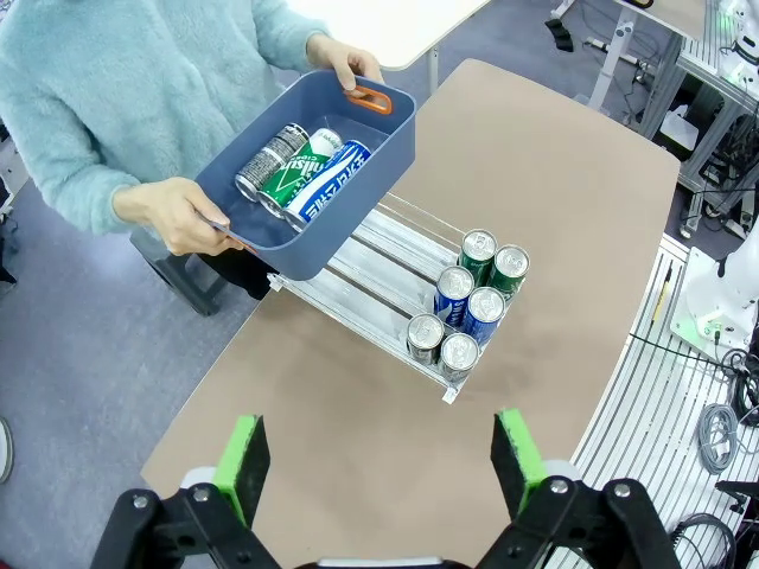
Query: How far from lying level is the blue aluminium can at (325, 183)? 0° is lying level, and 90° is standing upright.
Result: 2 degrees
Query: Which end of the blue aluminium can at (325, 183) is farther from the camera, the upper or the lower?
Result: Upper
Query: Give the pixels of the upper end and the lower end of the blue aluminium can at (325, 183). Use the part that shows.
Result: (363, 144) and (288, 223)
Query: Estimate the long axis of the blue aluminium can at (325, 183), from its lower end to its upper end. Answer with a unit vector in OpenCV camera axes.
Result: x=0.58, y=-0.76, z=0.31
